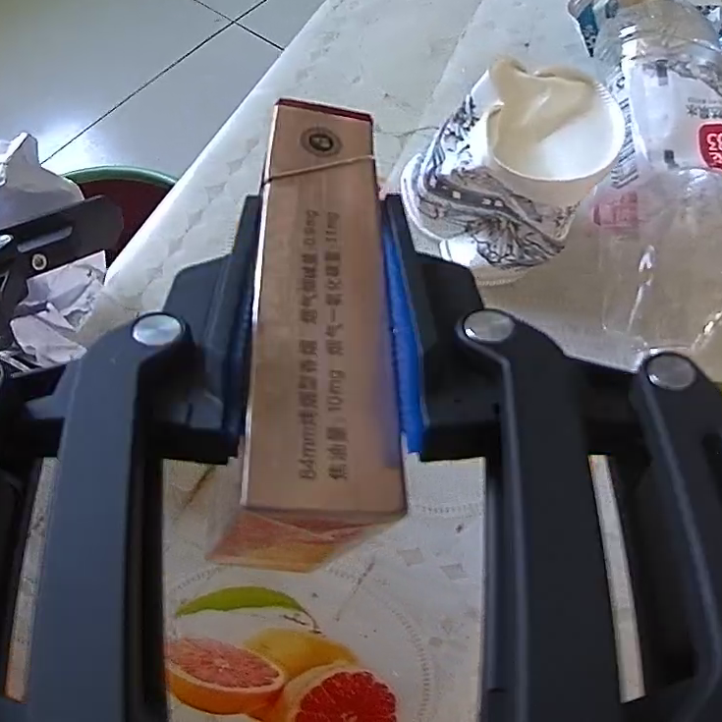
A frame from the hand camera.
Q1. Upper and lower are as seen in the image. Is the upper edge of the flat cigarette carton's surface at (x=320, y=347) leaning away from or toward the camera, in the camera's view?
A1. away

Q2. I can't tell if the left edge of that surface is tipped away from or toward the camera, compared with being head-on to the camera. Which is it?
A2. toward

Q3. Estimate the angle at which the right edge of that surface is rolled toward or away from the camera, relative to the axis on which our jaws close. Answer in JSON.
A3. {"direction": "away", "degrees": 7}

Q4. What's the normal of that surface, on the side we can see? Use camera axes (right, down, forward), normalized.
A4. x=0.18, y=-0.42, z=-0.89

